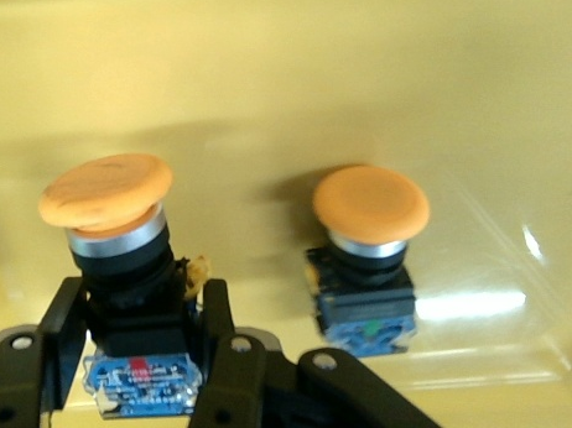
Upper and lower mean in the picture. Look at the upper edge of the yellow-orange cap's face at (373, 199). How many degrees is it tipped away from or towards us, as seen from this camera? 39 deg away.
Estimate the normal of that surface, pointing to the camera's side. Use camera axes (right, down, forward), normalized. [0.02, -0.60, -0.80]
